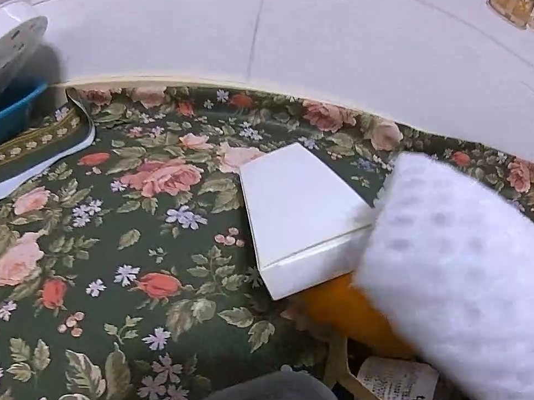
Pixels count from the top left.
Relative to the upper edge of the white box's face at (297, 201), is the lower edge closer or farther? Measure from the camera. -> closer
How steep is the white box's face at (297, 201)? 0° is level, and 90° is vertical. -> 35 deg
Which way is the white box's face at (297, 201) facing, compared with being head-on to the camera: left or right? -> left
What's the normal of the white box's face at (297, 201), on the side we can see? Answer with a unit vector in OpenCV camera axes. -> [-0.40, -0.84, -0.37]
